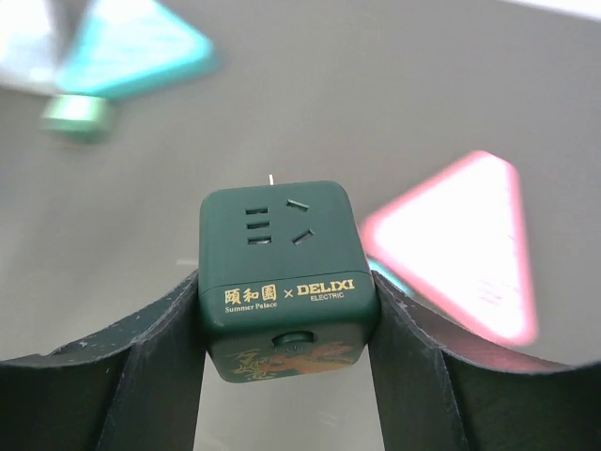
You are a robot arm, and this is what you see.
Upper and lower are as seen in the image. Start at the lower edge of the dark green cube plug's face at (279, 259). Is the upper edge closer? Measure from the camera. no
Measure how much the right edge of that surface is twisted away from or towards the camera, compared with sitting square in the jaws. away from the camera by 2°
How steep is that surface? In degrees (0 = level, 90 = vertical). 20°
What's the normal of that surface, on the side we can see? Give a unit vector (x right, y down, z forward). x=0.05, y=-0.59, z=-0.81
